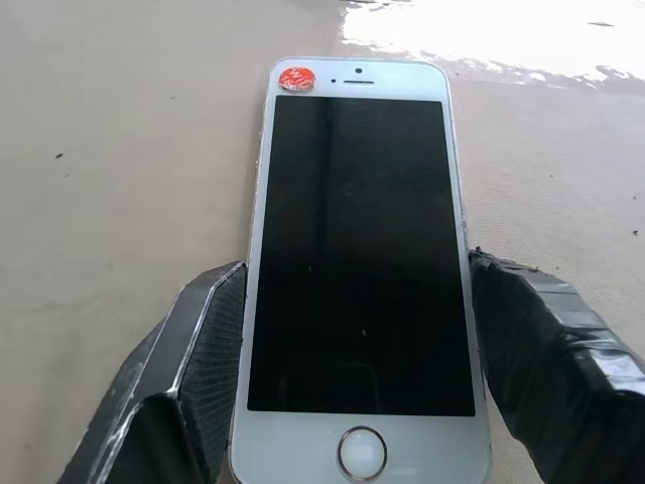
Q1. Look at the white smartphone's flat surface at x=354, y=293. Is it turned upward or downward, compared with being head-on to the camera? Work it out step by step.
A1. Normal (right, down, forward): x=0.02, y=-0.41, z=-0.91
Result: upward

